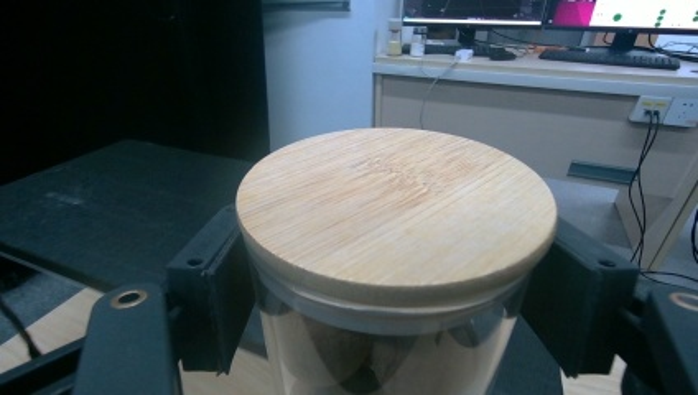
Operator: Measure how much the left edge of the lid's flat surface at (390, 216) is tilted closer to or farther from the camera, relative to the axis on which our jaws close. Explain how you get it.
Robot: Normal (right, down, forward): (-0.01, -0.83, -0.56)
Line between the fingertips: (1.00, 0.01, 0.01)
Result: farther by 1 degree
